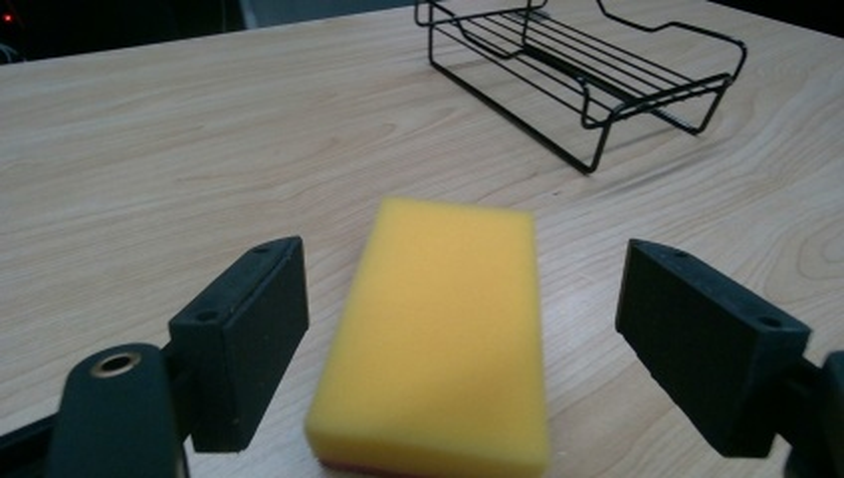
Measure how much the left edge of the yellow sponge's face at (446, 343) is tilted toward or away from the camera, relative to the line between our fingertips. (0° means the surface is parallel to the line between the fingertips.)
2 degrees toward the camera
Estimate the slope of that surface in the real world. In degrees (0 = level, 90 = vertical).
1 degree
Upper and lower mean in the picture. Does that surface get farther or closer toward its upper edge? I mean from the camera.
farther
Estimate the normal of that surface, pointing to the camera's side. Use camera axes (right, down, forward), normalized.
(0.03, -0.73, -0.69)
